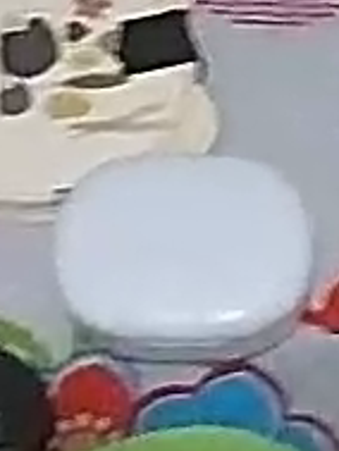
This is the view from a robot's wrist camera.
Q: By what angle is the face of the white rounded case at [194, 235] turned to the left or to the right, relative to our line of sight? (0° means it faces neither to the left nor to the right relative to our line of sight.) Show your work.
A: Normal (right, down, forward): (-0.08, -0.59, -0.80)
Result: left by 5°
